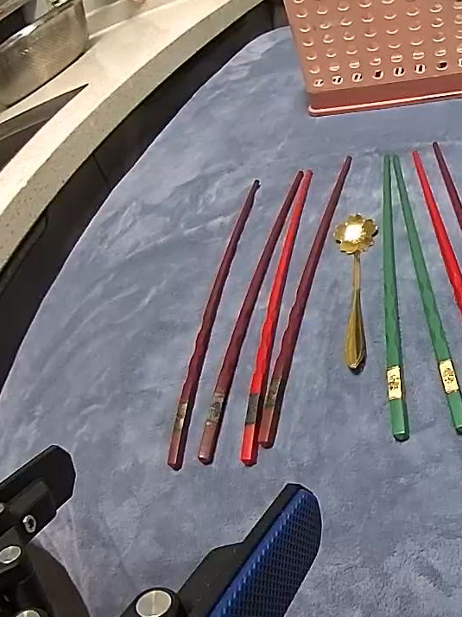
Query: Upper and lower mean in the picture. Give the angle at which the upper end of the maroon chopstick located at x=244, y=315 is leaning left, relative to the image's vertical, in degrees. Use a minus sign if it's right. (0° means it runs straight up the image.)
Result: -19
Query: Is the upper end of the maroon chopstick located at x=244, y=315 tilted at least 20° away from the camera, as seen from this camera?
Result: yes
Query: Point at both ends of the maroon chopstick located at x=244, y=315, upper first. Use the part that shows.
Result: x=301, y=171 and x=203, y=463
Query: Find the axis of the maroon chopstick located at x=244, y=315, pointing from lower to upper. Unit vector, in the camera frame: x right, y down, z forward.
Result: x=0.29, y=-0.77, z=0.56
